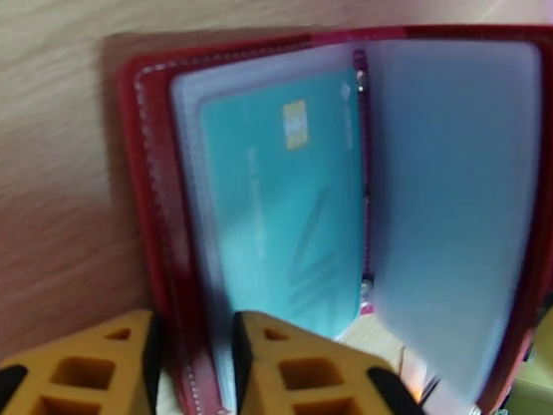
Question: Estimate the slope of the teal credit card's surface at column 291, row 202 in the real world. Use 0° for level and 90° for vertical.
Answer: 1 degree

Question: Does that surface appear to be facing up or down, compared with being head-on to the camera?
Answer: down

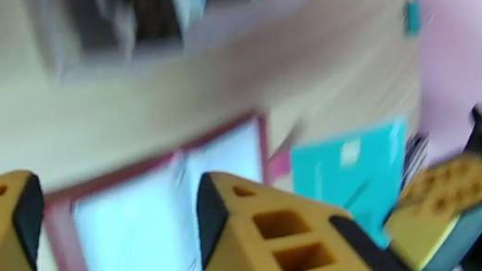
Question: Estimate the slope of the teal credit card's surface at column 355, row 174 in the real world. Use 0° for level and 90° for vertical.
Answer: 54 degrees

